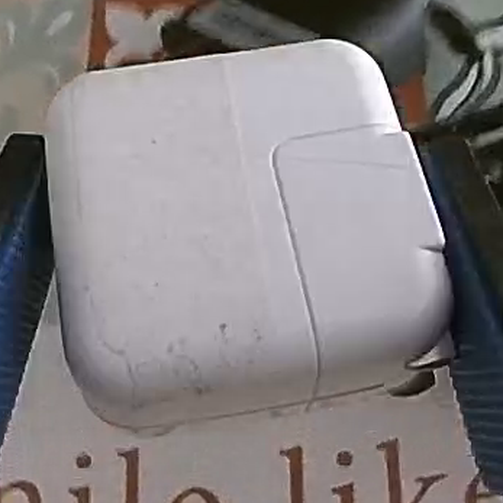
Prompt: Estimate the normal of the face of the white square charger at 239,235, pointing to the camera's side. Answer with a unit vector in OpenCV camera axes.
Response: (0.01, -0.34, -0.94)

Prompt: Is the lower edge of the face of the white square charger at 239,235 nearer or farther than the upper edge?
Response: Nearer.

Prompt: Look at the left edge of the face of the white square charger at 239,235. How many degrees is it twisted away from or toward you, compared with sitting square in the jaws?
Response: Away by 1 degree.

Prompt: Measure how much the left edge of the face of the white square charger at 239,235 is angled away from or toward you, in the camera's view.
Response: 0 degrees.

